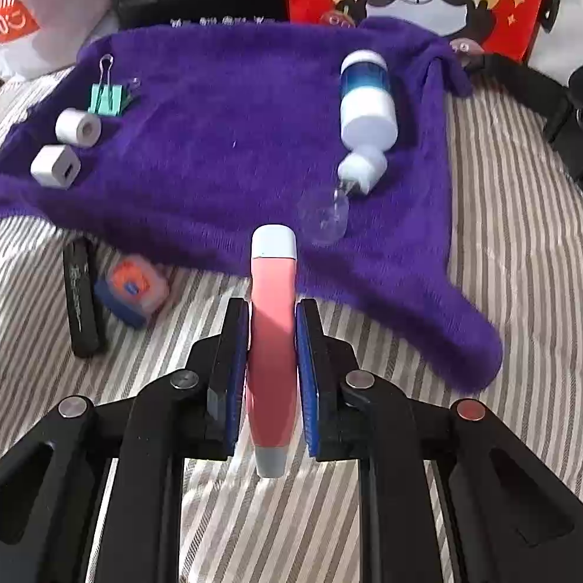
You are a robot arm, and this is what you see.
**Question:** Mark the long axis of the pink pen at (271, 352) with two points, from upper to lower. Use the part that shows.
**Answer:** (274, 224) and (269, 477)

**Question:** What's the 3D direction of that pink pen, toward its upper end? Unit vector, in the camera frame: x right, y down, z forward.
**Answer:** [0.00, -0.96, 0.27]

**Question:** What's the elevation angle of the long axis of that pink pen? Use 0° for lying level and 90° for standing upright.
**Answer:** 7 degrees

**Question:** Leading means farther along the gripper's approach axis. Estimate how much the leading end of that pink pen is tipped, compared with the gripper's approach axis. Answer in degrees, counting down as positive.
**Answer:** -48

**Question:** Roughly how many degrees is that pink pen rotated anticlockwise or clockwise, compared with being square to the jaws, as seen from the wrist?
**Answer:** clockwise by 1 degree

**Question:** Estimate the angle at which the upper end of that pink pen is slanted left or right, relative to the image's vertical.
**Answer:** right by 1 degree

